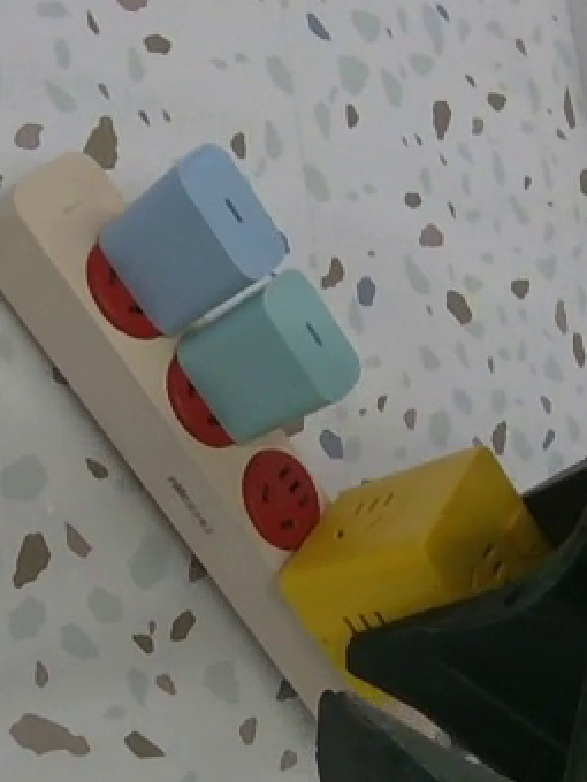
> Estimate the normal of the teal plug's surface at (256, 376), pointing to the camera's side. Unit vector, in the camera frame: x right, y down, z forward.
(-0.42, 0.44, -0.80)
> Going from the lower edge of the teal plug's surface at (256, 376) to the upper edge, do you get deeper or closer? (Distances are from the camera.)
closer
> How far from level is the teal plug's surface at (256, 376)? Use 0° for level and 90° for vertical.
82 deg
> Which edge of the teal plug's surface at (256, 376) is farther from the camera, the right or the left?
the left edge
